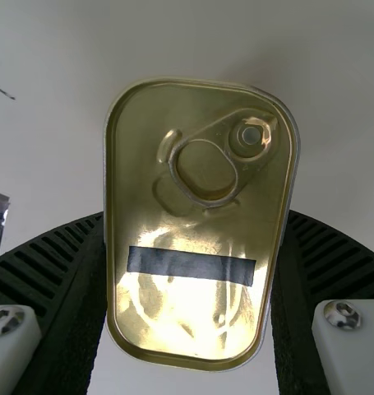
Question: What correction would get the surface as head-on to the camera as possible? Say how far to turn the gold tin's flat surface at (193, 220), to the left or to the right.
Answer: turn it 7 degrees right

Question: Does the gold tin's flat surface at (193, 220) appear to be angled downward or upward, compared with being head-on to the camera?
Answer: down

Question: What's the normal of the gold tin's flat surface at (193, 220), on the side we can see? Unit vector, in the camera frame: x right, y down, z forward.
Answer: x=-0.13, y=0.19, z=-0.97

